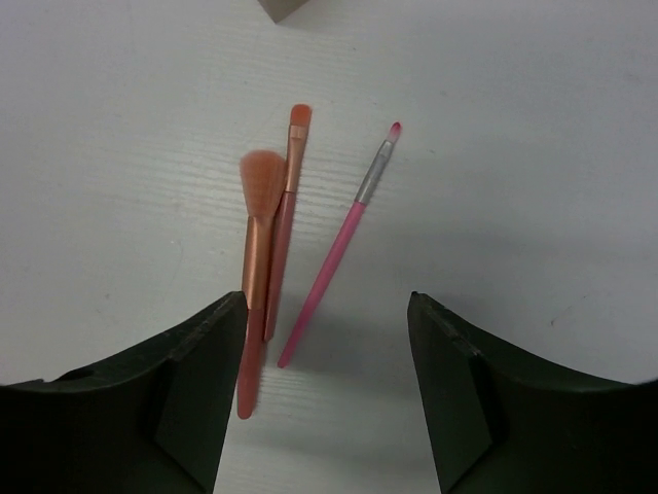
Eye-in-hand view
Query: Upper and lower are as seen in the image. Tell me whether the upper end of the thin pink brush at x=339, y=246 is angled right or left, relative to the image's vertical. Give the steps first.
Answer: Ends: upper x=399, y=123; lower x=280, y=367
Result: Right.
